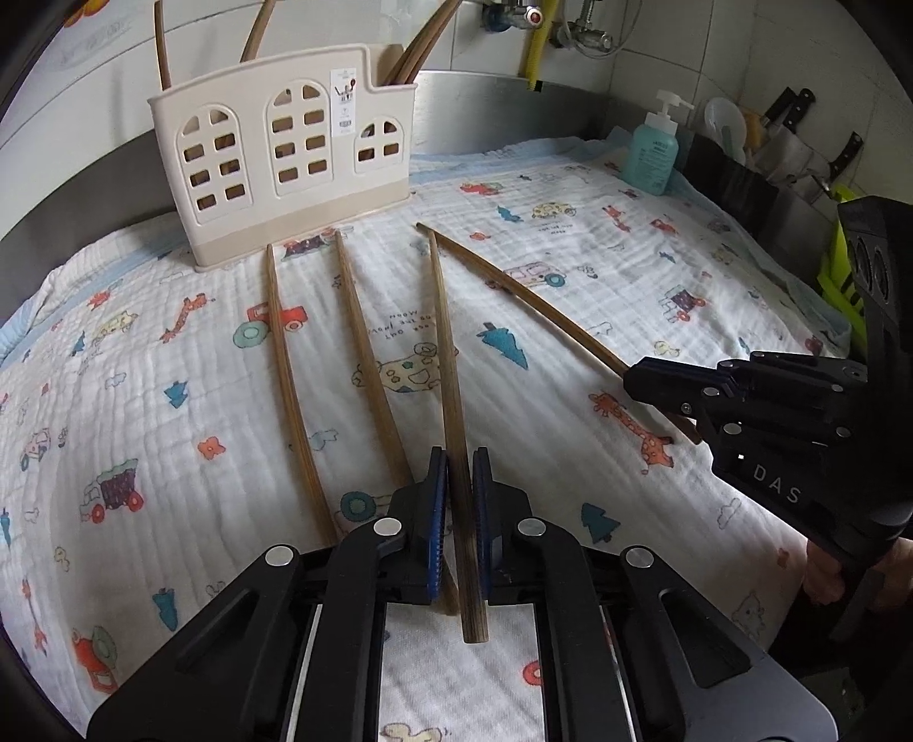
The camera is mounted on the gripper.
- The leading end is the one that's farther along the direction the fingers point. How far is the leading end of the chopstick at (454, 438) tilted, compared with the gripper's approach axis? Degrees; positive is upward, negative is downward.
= 35
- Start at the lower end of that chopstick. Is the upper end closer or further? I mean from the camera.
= further
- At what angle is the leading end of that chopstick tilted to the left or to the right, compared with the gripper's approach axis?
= 7 degrees to the left
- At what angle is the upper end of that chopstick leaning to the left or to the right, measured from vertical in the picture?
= 6 degrees to the left
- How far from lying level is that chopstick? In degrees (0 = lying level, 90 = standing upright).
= 1 degree
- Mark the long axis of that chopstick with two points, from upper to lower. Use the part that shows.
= (435, 231) and (477, 643)
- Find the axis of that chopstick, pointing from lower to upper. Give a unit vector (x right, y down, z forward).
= (-0.09, -0.78, 0.62)
